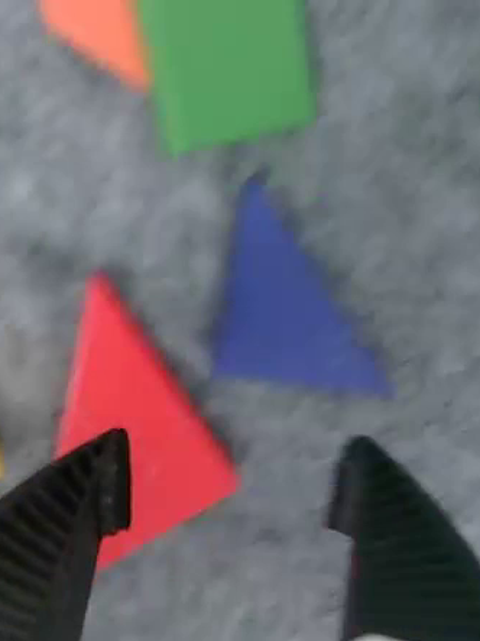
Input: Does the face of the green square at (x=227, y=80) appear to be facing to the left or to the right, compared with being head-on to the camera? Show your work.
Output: Normal (right, down, forward): (0.27, 0.24, -0.93)
Result: Right.
